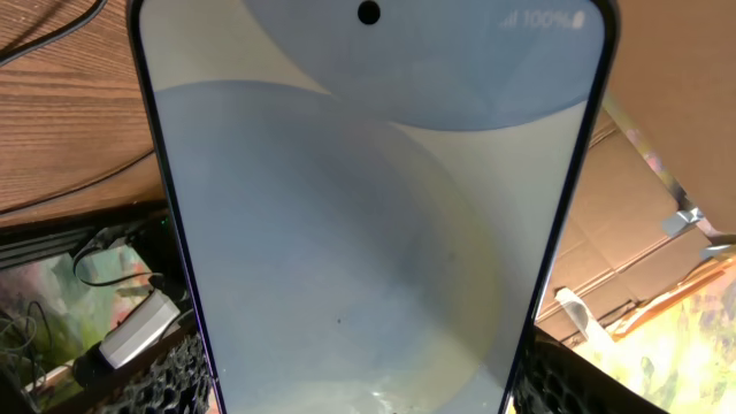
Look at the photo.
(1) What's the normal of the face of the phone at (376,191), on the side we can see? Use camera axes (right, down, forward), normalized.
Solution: x=-0.04, y=0.42, z=-0.91
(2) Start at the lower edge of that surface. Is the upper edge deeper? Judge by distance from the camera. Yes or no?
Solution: No.
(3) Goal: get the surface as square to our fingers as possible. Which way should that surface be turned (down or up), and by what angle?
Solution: Turn it down by 1 degree.
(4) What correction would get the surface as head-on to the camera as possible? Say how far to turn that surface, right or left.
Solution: Turn it right by 1 degree.
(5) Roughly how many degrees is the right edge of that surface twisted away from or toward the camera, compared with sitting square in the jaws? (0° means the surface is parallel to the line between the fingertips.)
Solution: Toward by 2 degrees.
